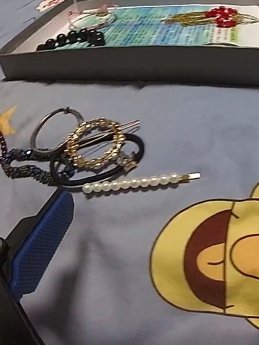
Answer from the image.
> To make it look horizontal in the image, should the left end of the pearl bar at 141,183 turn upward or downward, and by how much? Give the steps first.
Ends: left 82,189; right 200,175
Result: Turn it up by 7°
